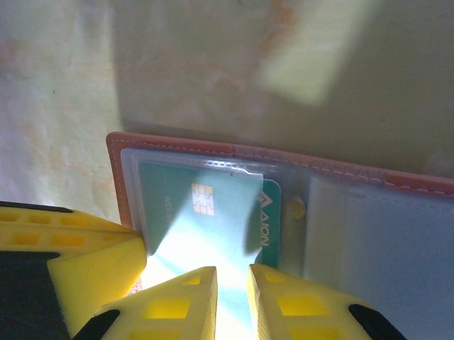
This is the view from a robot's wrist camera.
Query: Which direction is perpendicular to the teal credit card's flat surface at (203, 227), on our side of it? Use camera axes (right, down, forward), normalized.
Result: (-0.46, 0.34, -0.82)
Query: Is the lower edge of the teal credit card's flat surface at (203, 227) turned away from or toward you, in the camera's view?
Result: Away from me
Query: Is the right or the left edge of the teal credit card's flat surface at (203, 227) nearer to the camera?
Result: The right edge
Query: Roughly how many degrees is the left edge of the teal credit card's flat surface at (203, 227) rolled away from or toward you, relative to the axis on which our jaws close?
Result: 27° away from me
